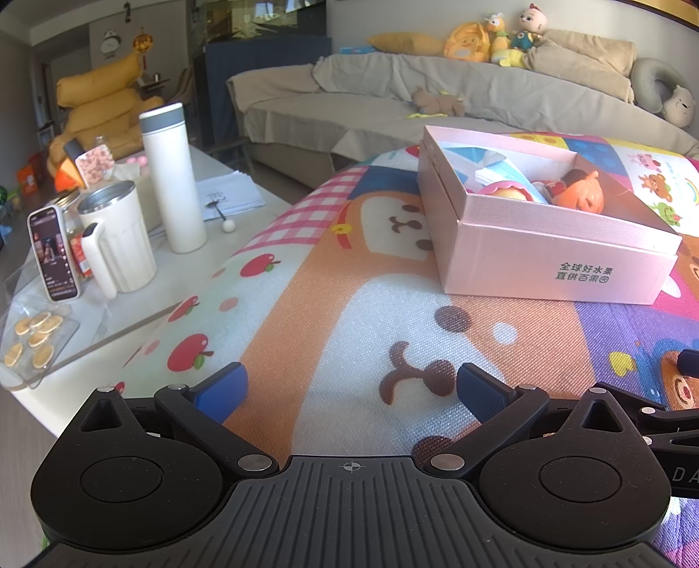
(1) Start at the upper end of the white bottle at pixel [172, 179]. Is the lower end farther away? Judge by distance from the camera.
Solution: Yes
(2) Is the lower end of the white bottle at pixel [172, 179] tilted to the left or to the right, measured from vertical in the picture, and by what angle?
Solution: 11° right
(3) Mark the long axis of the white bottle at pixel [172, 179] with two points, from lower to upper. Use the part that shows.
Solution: [189, 251] and [160, 107]
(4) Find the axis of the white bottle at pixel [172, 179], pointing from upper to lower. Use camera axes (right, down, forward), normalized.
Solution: [-0.01, 0.80, 0.60]
